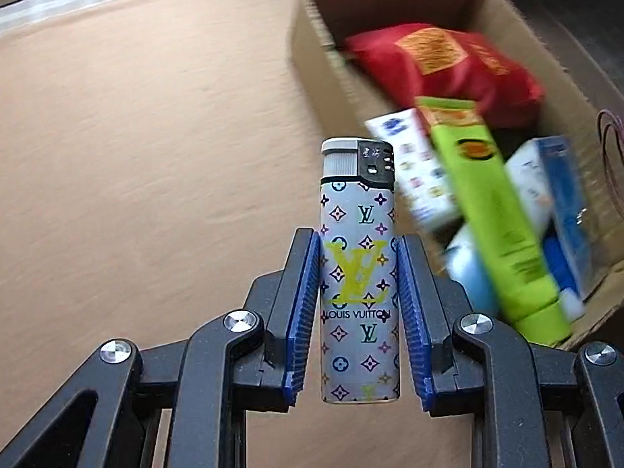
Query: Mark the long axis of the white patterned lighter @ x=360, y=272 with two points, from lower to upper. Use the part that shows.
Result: x=363, y=404 and x=358, y=138
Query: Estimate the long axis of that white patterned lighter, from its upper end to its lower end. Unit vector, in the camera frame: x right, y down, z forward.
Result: (-0.01, 0.99, -0.16)
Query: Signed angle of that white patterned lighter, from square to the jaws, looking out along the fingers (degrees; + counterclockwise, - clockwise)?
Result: 1
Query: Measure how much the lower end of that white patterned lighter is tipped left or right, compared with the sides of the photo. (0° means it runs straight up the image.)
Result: 1 degree right
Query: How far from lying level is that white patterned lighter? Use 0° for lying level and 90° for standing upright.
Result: 12 degrees
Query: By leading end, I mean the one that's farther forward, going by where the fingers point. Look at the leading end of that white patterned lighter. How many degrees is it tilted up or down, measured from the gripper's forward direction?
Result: 52 degrees up
